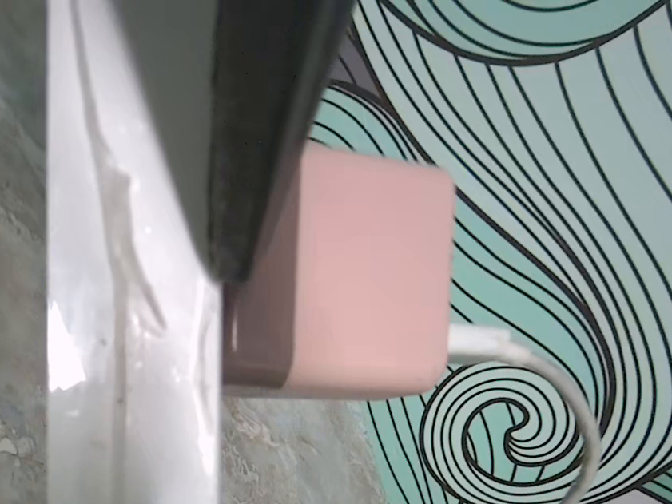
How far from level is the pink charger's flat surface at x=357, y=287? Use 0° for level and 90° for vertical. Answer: 32 deg
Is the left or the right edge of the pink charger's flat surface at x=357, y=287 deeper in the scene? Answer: the right edge
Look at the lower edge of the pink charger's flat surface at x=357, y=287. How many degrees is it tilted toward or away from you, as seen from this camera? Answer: 19 deg toward me
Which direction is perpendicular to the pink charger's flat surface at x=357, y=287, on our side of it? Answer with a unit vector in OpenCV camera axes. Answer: (0.57, -0.31, -0.76)
